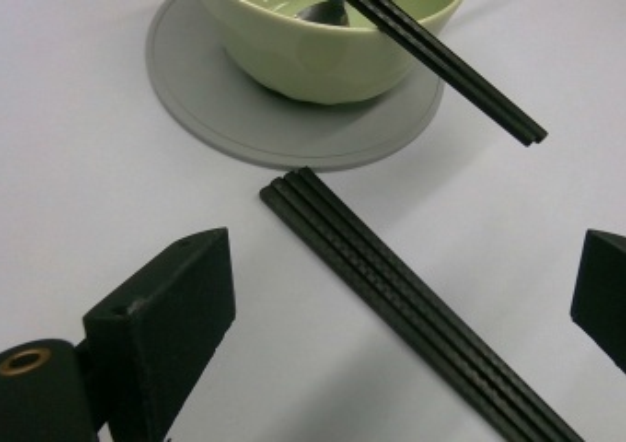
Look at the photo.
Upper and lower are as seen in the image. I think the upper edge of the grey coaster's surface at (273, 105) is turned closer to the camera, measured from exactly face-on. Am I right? no
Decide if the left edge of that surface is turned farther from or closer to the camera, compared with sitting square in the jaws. closer
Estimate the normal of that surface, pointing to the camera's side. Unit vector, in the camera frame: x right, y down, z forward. (0.05, -0.45, -0.89)
